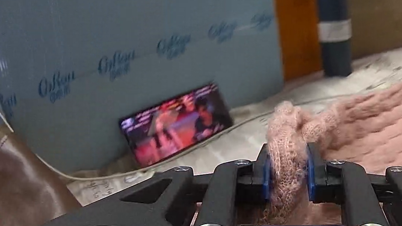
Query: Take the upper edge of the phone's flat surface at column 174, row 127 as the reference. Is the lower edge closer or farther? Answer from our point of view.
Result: Closer
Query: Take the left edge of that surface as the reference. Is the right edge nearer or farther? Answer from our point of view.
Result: Farther
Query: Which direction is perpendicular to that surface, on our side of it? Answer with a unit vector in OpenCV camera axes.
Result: (0.34, -0.25, -0.91)
